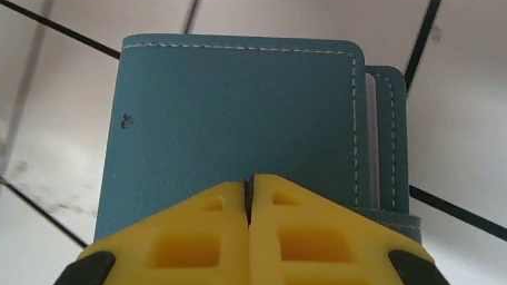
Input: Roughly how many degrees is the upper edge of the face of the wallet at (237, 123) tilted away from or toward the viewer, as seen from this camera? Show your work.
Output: Normal (right, down, forward): [-0.06, -0.07, -1.00]
Result: 7 degrees away from the viewer.
